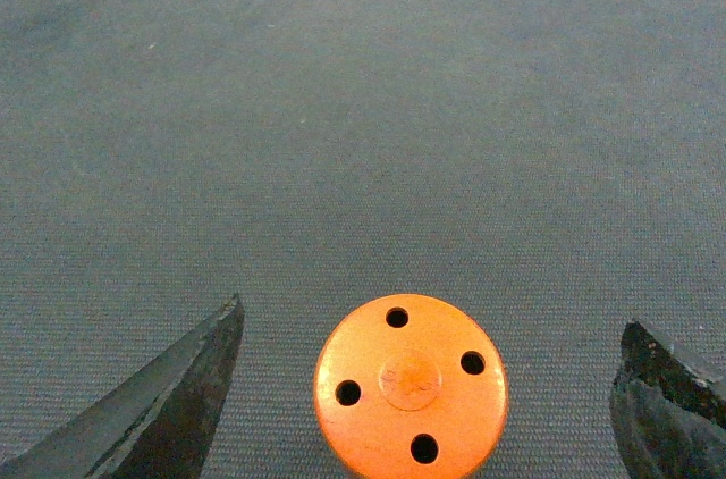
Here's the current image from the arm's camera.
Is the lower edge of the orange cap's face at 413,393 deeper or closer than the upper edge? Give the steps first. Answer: Normal (right, down, forward): [-0.04, -0.62, -0.78]
Result: Closer
